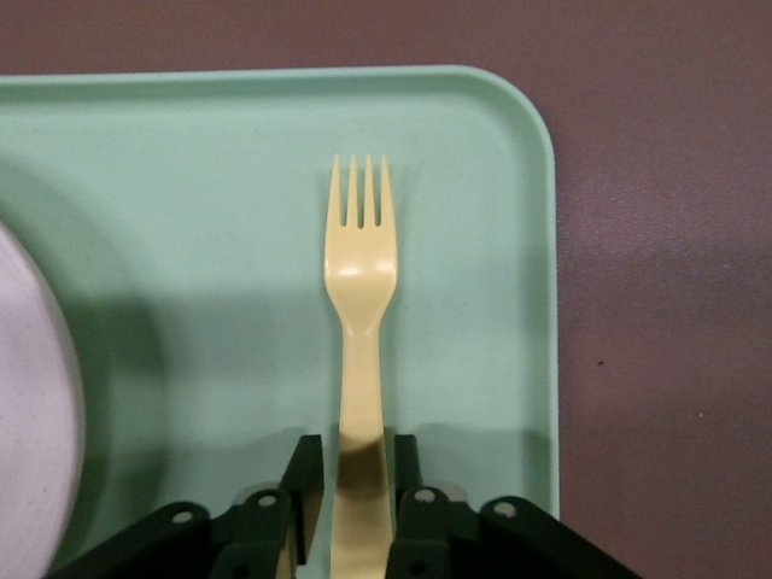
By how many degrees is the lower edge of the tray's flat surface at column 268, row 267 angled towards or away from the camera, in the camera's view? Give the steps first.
Normal (right, down, forward): [-0.02, 0.01, -1.00]
Result: 2 degrees towards the camera
